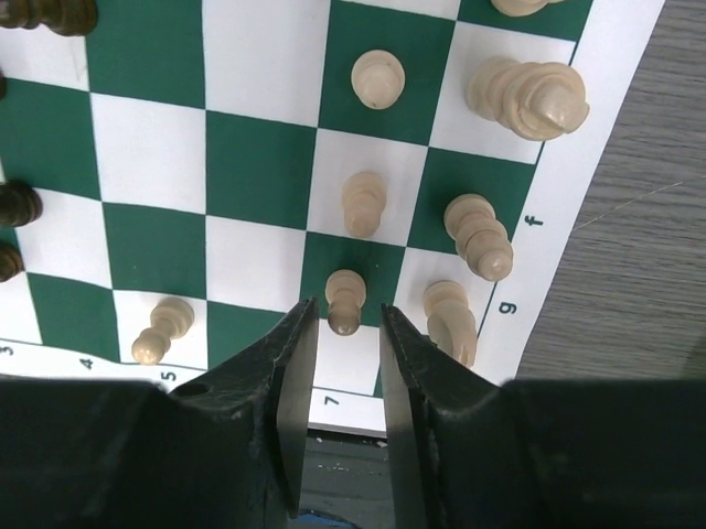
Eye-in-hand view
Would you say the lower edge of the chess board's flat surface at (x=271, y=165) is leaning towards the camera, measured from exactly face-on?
No.

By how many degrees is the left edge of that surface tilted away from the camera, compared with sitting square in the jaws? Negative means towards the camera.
2

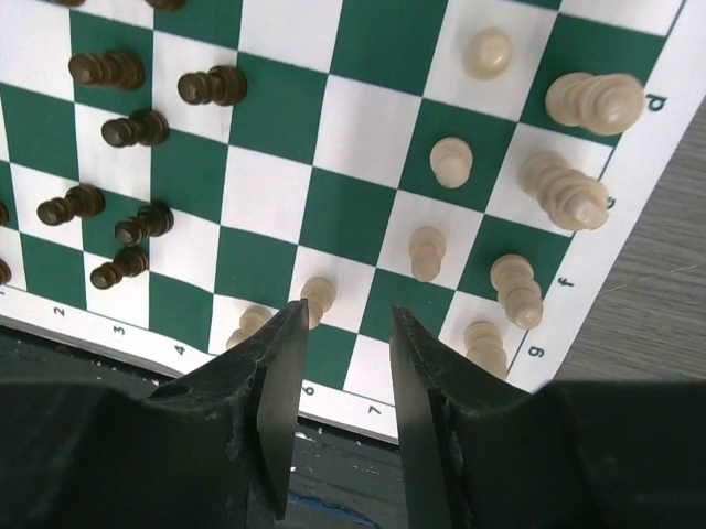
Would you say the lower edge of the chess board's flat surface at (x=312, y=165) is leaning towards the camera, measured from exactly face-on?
No.

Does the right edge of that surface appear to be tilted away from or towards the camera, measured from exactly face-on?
Towards the camera.

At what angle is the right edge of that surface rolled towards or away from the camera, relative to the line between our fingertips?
Towards the camera by 10 degrees.

